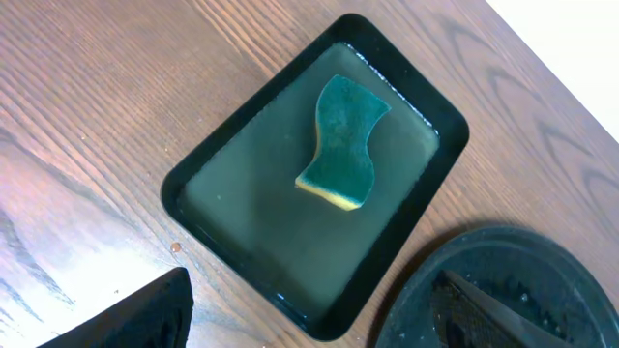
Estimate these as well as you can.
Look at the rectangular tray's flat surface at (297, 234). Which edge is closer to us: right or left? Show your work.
Normal (right, down, forward): [0.31, -0.21, -0.93]
Result: the left edge
